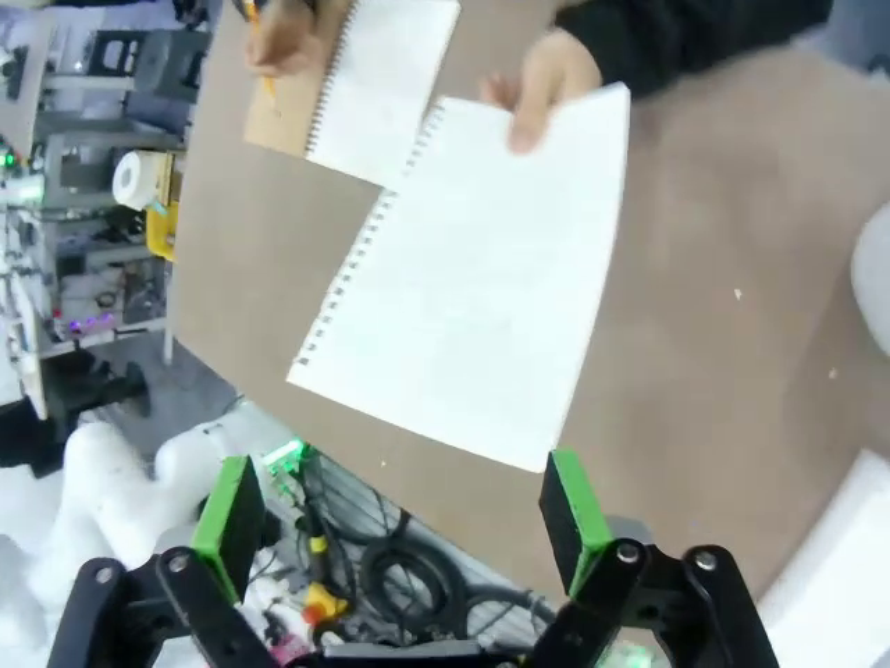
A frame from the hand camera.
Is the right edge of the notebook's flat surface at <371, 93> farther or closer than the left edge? Closer.
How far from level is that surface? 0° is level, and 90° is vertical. 1 deg.
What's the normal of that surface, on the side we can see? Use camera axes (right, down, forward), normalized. [-0.50, 0.19, -0.84]
